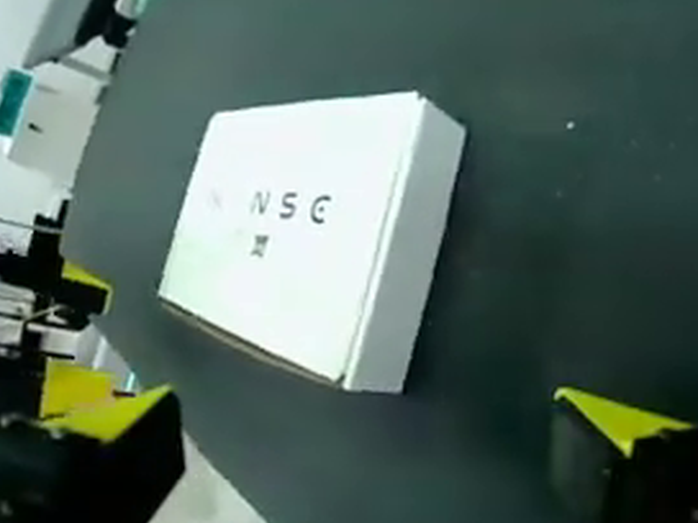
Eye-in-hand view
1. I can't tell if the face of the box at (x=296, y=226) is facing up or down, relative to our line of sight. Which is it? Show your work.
Normal (right, down, forward): (-0.68, -0.22, -0.70)
Result: up
